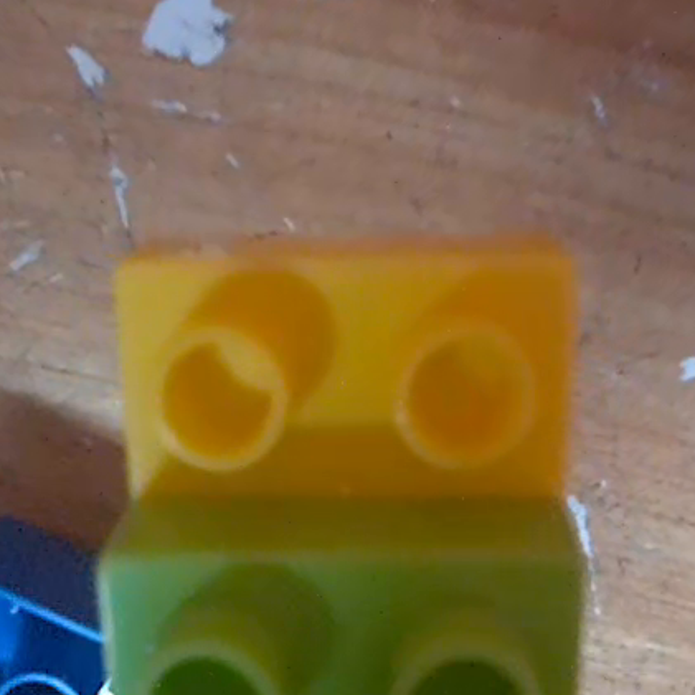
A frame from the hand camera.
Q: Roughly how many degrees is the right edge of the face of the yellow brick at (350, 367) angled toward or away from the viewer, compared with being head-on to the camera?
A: toward the viewer by 4 degrees
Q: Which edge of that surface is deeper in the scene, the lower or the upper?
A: the lower edge
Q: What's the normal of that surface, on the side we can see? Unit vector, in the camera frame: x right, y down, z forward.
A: [-0.07, 0.19, -0.98]
